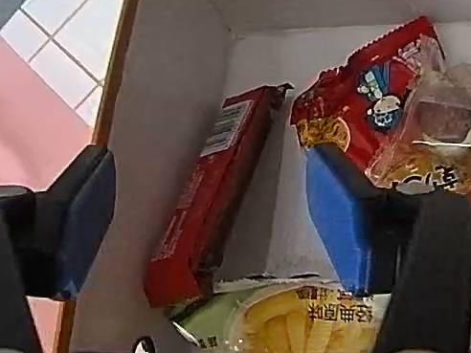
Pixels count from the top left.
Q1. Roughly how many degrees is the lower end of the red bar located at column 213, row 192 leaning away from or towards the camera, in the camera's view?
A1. 38 degrees towards the camera

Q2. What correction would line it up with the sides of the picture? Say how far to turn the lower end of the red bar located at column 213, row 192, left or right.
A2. turn it 24 degrees right

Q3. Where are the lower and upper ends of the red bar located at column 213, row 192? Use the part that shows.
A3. column 160, row 309 and column 264, row 74

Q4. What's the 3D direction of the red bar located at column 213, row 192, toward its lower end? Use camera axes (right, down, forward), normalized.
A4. x=-0.30, y=0.72, z=-0.63

